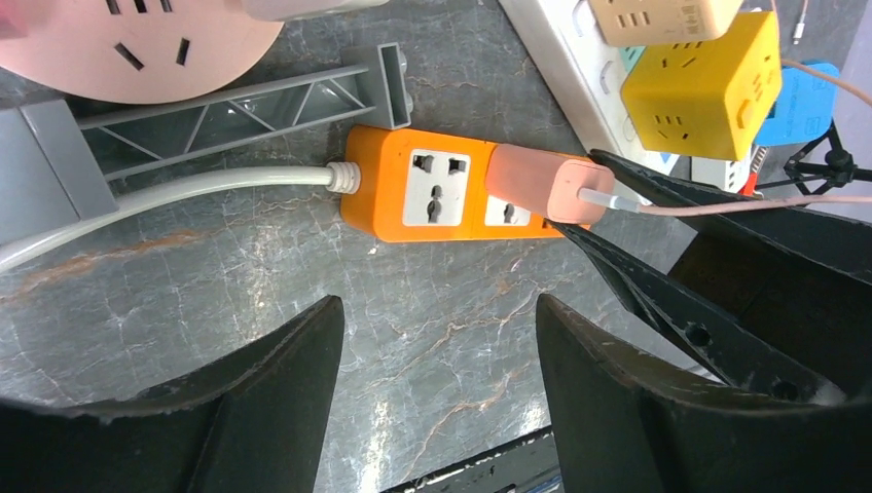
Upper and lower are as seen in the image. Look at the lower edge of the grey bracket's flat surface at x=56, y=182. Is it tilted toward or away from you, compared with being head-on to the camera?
away
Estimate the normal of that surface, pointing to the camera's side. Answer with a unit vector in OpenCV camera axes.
(0.59, 0.27, -0.76)
